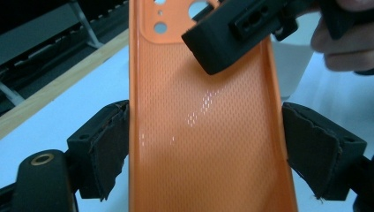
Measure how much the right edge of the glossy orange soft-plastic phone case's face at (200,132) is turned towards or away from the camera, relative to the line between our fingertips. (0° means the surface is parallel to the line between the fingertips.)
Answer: 0°
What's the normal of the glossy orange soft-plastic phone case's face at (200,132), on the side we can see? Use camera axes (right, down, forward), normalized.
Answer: (0.00, -0.26, -0.97)
